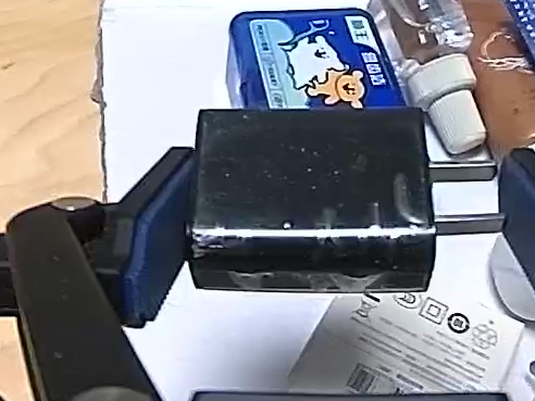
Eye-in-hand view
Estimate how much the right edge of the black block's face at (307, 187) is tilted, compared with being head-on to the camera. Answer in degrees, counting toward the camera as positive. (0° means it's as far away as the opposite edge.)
1
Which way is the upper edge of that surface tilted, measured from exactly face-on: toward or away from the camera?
Away from the camera.
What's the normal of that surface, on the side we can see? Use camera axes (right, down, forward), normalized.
[-0.06, -0.54, -0.84]
